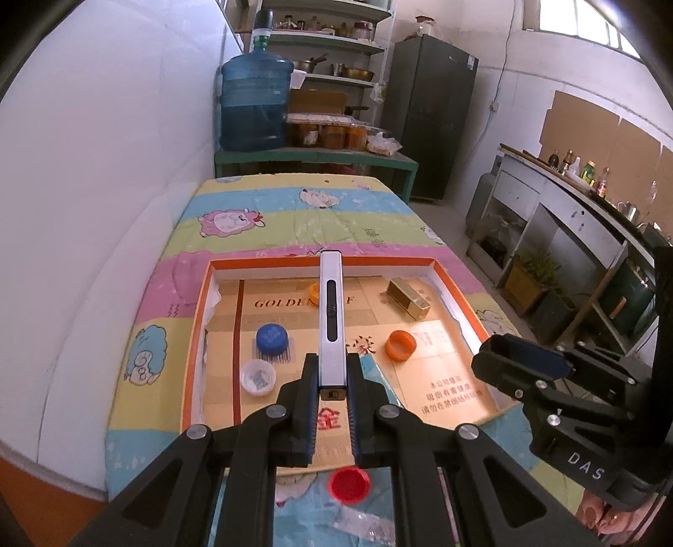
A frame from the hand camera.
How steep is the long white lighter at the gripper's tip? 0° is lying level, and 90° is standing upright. 11 deg
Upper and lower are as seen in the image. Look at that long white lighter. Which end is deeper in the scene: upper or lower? upper
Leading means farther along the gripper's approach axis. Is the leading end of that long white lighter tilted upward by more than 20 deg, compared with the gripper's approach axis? yes
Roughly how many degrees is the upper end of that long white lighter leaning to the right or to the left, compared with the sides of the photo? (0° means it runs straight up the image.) 1 deg left
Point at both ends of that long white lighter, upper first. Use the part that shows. x=329, y=250 and x=333, y=400
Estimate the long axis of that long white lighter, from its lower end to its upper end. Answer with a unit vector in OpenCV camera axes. [-0.03, -0.77, 0.64]
